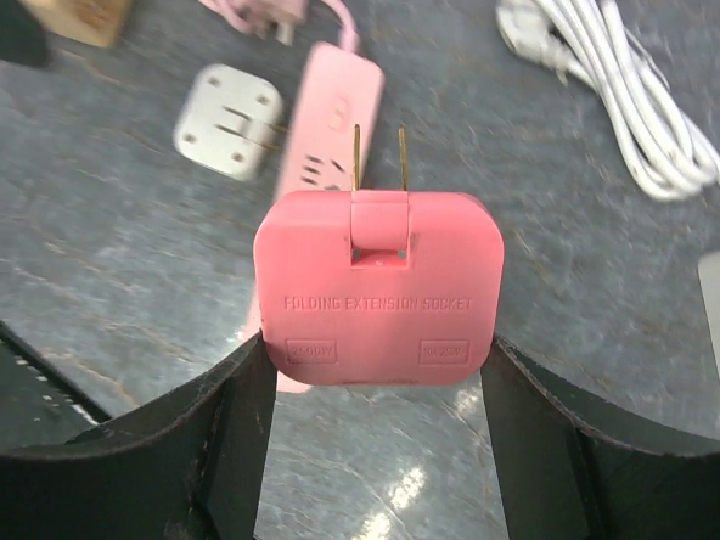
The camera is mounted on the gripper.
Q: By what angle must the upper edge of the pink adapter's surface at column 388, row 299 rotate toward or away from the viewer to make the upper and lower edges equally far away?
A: Turn it away from the viewer by 26°.
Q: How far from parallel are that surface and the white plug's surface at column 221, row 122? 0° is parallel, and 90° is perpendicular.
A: 28°.
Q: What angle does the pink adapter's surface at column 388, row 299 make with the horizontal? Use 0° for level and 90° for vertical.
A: 28°.
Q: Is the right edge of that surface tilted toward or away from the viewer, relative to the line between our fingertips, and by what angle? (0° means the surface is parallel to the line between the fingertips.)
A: Away by 1°.
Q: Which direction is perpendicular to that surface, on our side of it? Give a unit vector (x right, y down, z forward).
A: (-0.03, 0.38, -0.92)
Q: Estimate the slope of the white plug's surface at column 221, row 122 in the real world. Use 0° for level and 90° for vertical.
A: 1°.
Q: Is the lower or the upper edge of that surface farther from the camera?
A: Upper.
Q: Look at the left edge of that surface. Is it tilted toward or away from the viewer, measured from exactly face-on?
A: Away.
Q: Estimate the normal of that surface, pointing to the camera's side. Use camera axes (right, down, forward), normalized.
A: (-0.14, -0.08, -0.99)
